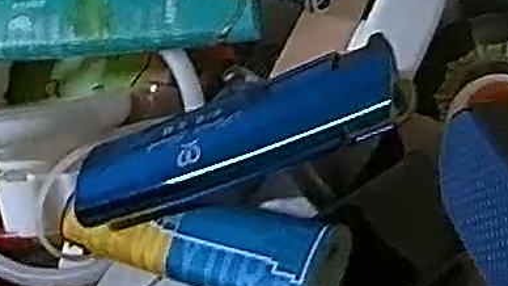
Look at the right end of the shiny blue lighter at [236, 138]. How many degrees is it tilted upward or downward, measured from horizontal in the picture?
upward by 21°
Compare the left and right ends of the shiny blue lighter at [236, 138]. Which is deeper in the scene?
the left end
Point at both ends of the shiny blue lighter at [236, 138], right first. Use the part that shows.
[399, 70] and [69, 198]
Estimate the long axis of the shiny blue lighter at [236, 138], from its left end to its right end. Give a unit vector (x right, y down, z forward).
x=0.83, y=-0.31, z=-0.47
